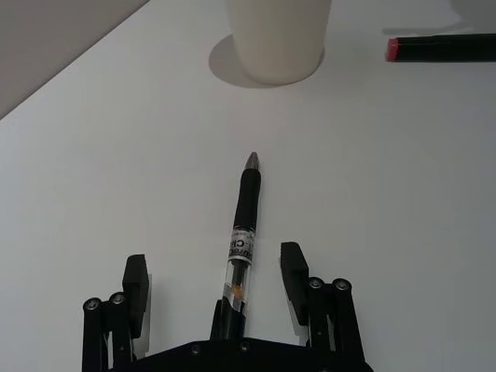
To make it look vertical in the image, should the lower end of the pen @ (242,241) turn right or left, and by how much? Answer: Turn it right by 8 degrees.
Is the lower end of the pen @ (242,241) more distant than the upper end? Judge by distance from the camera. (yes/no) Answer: No.
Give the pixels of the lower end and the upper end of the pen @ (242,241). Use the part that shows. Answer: (229,340) and (254,152)
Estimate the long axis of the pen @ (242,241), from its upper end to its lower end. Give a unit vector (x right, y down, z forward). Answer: (-0.12, 0.83, -0.54)
